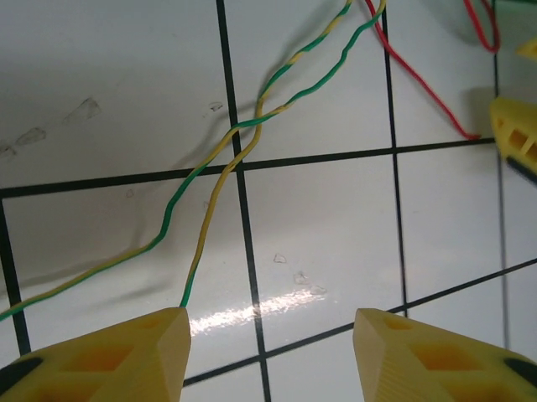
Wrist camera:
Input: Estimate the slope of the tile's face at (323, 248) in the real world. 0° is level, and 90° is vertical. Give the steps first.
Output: Normal (right, down, forward): [0.39, 0.04, -0.92]
Up: [0.39, 0.05, -0.92]
Result: 0 degrees
